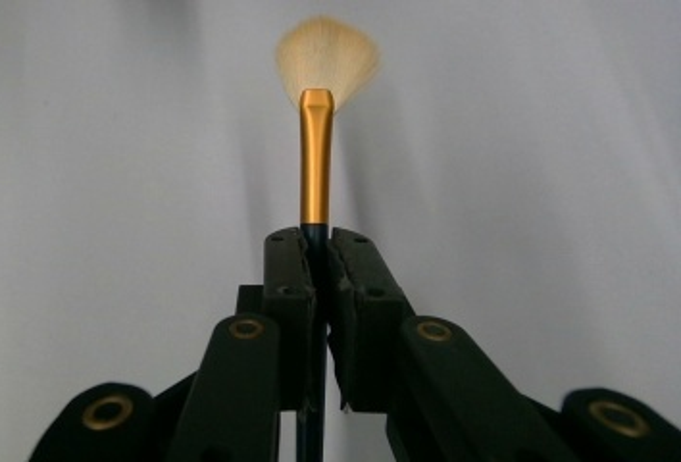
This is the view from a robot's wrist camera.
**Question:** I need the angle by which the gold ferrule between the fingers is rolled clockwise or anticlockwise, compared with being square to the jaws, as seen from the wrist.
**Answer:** 1° anticlockwise

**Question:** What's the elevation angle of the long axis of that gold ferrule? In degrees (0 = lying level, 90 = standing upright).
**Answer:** 19°

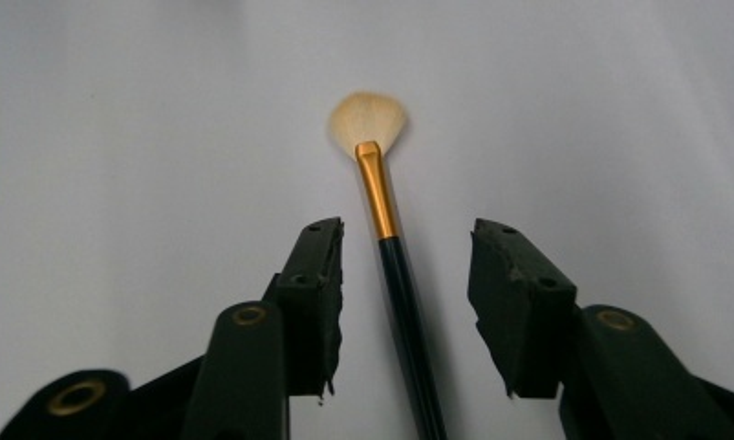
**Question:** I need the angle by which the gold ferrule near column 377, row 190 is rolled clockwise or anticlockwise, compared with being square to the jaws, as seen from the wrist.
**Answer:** 15° anticlockwise

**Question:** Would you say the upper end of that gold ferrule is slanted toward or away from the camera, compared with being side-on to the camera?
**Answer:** away

